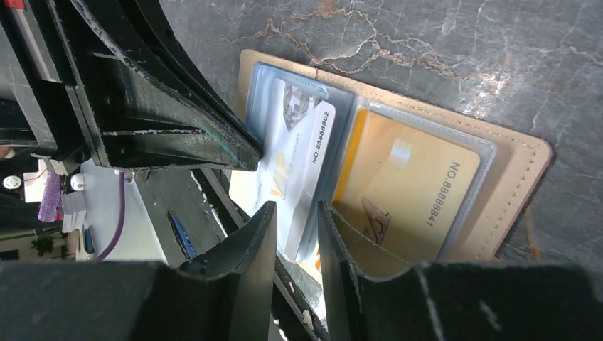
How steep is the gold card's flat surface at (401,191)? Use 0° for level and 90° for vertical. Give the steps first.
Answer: Normal (right, down, forward): x=-0.67, y=0.08, z=-0.74
Up: x=-0.72, y=0.04, z=-0.69
Result: 4°.
